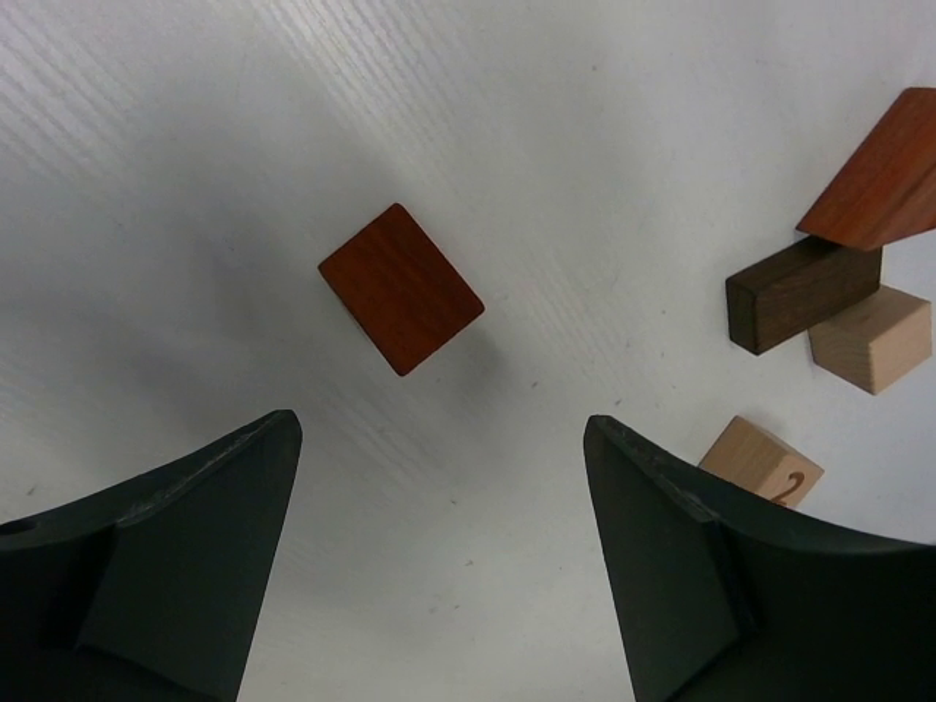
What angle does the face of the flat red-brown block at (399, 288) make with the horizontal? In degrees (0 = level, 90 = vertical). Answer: 41°.
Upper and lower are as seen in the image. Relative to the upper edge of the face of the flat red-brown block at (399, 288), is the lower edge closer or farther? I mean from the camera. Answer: Closer.
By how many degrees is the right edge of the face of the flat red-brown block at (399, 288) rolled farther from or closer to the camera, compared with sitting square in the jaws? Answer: Closer by 4°.
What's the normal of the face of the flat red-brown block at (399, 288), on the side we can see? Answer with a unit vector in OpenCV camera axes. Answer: x=-0.06, y=-0.11, z=-0.99
